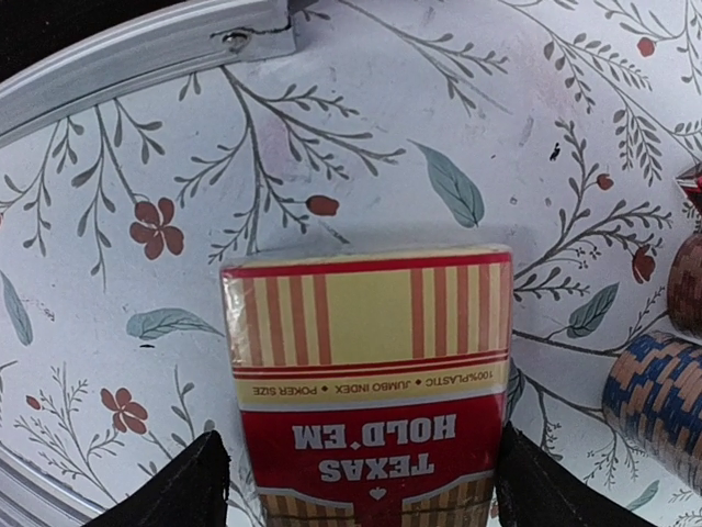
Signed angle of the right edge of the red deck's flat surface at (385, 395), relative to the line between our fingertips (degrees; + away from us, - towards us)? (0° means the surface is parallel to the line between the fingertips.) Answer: 2
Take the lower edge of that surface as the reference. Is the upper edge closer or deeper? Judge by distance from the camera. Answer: closer
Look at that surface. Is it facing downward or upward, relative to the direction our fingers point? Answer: upward
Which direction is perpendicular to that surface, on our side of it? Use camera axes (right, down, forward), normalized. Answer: (0.03, 0.11, -0.99)
